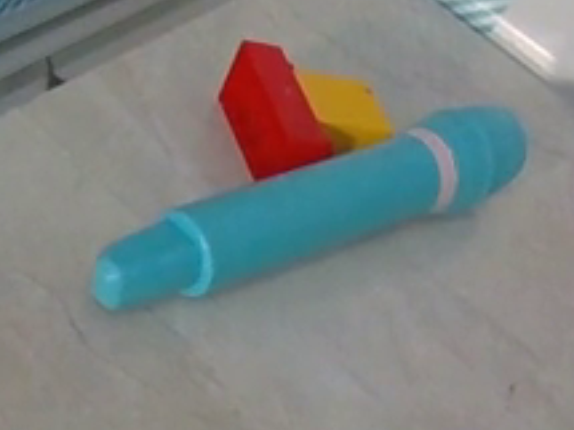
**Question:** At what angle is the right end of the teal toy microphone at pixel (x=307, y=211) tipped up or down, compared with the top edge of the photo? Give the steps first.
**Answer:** Ends: right (x=524, y=135); left (x=92, y=288)
Result: Up by 19°.

